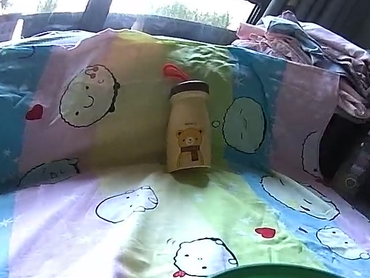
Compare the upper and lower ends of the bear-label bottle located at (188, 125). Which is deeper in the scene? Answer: Upper.
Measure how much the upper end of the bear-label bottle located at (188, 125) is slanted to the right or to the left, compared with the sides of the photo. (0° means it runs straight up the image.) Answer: 0°.
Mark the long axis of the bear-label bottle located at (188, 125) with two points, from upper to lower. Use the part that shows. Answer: (189, 79) and (189, 171)
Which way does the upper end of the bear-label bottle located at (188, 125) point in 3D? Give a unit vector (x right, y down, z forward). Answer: [-0.07, -0.95, 0.30]
